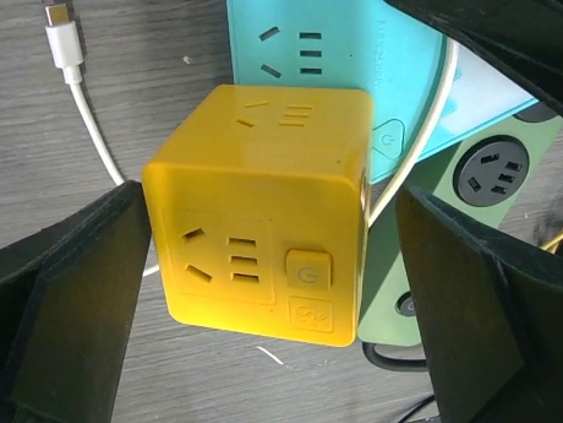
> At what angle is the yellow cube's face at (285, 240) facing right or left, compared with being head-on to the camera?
left by 15°
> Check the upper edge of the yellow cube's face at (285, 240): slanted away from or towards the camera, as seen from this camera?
towards
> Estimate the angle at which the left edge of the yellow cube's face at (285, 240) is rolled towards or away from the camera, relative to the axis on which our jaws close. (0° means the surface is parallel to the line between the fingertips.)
away by 14°
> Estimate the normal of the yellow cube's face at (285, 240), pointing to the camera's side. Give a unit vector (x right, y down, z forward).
[-0.23, 0.50, -0.84]
